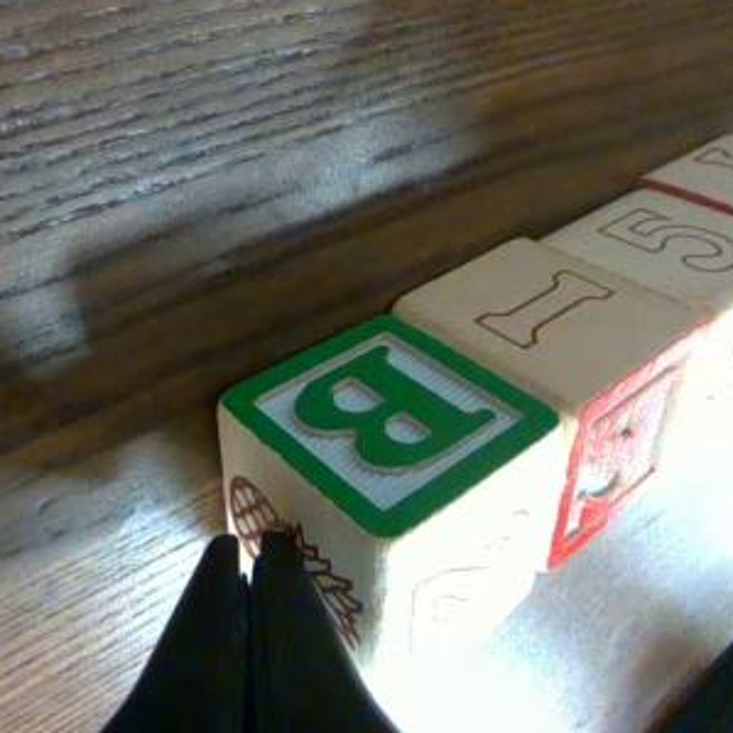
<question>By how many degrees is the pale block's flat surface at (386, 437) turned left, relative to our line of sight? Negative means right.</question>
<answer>-4</answer>
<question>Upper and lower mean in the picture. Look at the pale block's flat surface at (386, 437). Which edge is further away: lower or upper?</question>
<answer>Upper</answer>
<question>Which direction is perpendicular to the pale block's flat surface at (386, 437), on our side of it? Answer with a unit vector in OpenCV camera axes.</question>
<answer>[0.03, -0.76, -0.65]</answer>
